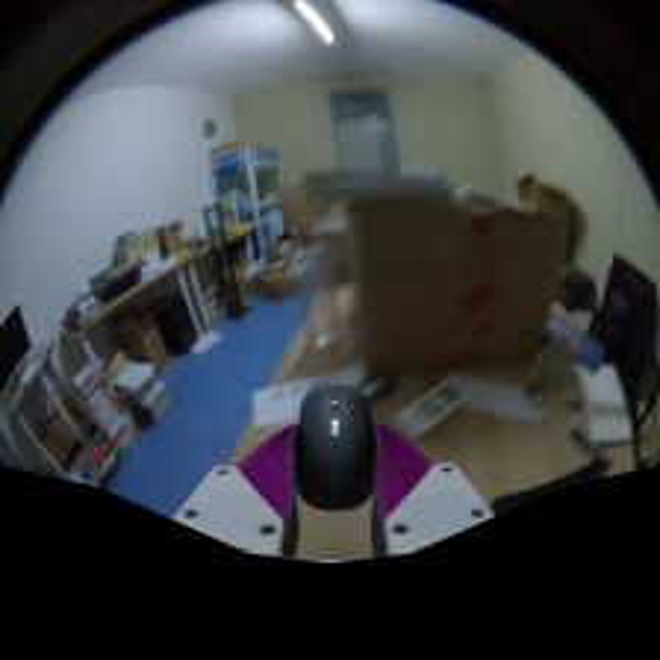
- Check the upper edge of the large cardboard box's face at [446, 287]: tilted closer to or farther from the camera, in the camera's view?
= Closer to the camera
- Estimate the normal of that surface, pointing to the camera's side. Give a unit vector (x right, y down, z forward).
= (-0.07, 0.52, -0.85)
